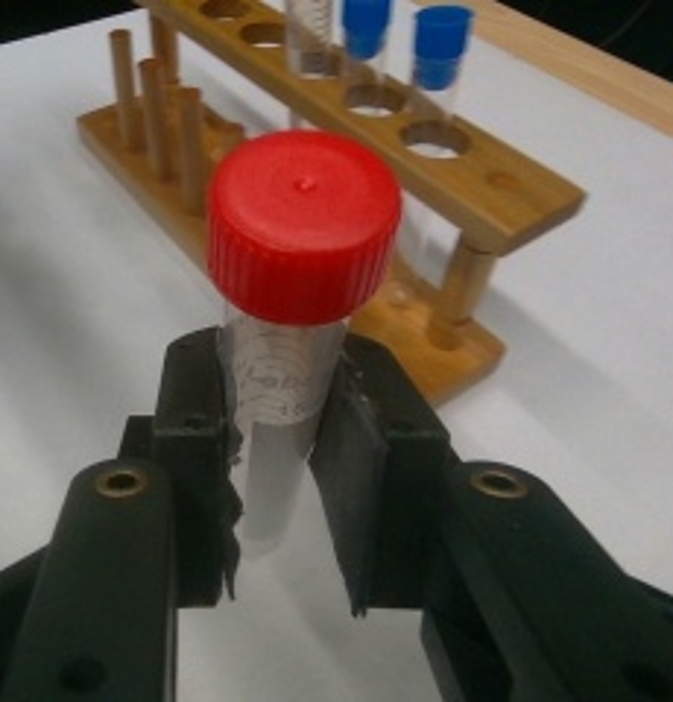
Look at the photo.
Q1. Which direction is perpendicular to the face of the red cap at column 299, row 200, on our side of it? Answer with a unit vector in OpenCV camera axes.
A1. x=0.09, y=-0.53, z=-0.85

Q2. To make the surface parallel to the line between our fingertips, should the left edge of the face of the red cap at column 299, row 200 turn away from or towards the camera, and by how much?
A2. turn it 5° towards the camera

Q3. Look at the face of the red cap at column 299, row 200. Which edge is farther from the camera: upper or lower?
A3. the upper edge

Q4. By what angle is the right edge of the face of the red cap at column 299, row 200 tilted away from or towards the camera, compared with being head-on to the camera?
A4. 3° away from the camera

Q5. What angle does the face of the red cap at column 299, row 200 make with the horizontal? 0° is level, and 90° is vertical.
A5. 8°

